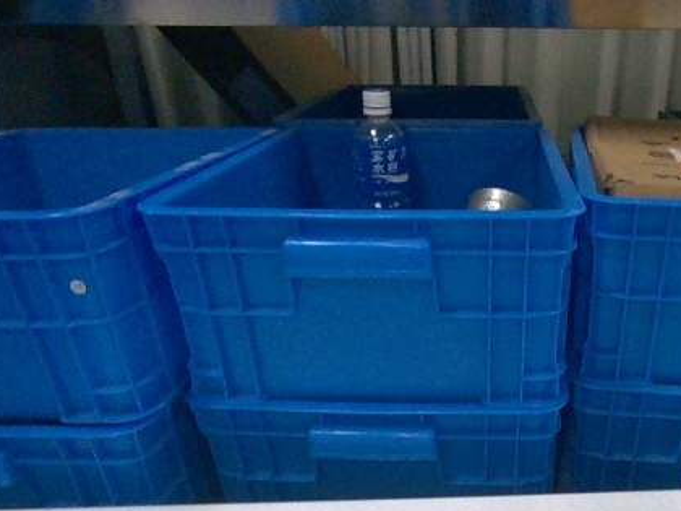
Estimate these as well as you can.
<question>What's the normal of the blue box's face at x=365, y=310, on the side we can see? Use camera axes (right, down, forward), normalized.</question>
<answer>x=-0.19, y=0.37, z=-0.91</answer>
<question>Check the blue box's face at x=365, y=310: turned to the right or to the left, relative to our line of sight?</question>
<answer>To the left</answer>
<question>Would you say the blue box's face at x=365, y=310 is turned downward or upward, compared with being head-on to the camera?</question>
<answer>Downward</answer>
